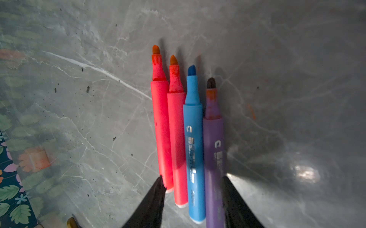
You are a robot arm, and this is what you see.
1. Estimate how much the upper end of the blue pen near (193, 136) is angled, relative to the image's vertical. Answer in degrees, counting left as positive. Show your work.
Ends: upper (191, 65); lower (197, 224)
Result: 2
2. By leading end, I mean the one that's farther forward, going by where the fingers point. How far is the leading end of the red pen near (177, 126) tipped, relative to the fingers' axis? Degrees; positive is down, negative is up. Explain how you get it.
Ends: upper (174, 55); lower (181, 207)
Axis, lower to upper (right, down, forward): [-0.04, -0.98, -0.19]
Fingers: [0.05, -0.47, 0.88]
Result: -73
